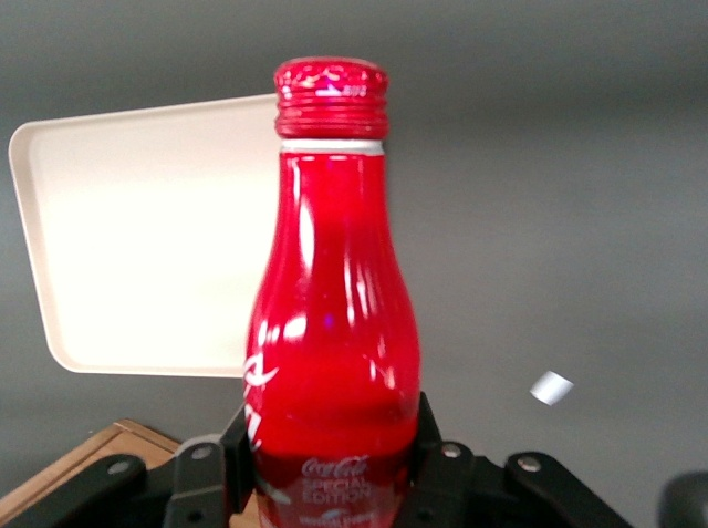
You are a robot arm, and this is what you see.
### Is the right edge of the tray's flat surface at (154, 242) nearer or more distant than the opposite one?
nearer

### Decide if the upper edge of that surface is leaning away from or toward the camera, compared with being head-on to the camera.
toward the camera

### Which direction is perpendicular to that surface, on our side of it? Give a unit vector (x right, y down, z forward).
x=-0.20, y=0.16, z=-0.97

